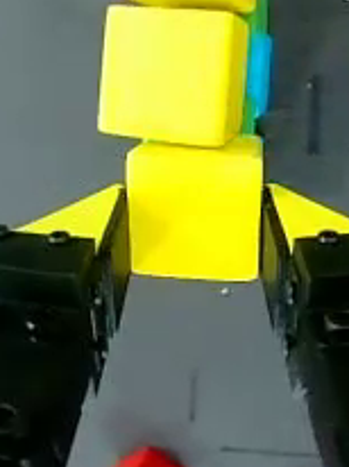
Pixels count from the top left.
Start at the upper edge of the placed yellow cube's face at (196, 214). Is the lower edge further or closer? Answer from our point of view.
further
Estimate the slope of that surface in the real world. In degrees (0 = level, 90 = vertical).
13°
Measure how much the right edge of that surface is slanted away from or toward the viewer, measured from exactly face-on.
toward by 3°
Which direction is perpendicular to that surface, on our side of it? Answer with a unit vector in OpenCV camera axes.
[-0.10, 0.42, -0.90]
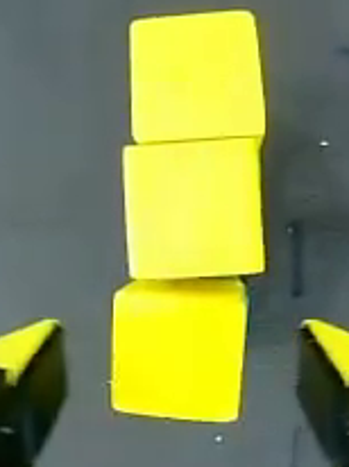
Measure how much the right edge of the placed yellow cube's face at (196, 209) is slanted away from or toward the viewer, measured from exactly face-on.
toward by 4°
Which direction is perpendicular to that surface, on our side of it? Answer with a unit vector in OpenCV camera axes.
[-0.11, 0.03, -0.99]
